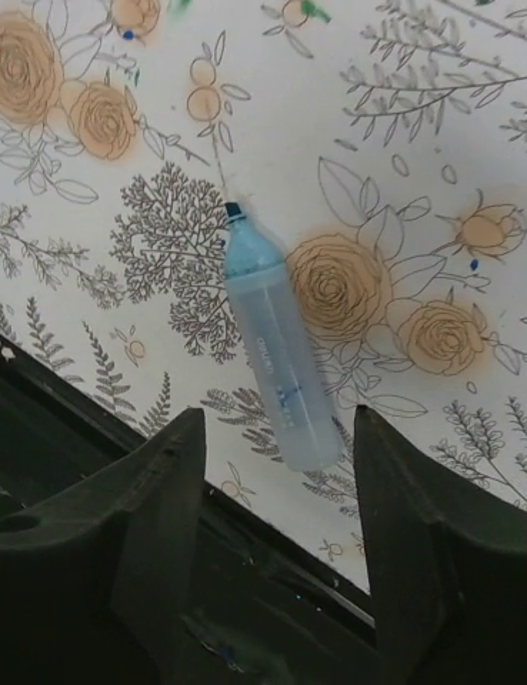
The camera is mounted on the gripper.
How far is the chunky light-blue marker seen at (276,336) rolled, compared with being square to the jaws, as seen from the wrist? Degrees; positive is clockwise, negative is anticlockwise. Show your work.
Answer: Ends: upper (236,200); lower (315,471)
Axis, lower to upper (right, down, forward): (-0.28, -0.93, -0.25)
Fingers: (0.03, -0.76, 0.65)
Result: -18
